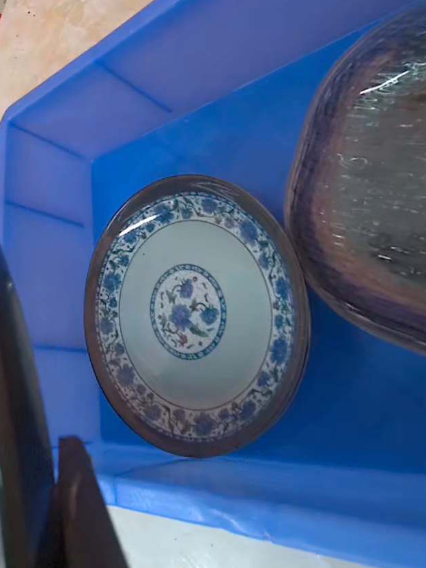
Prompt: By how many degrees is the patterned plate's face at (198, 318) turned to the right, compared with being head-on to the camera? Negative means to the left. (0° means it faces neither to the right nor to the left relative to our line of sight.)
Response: -33

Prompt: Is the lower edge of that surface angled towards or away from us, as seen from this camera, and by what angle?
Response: towards us by 3°

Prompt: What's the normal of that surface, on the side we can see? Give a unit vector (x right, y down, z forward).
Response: x=-0.51, y=-0.09, z=-0.85

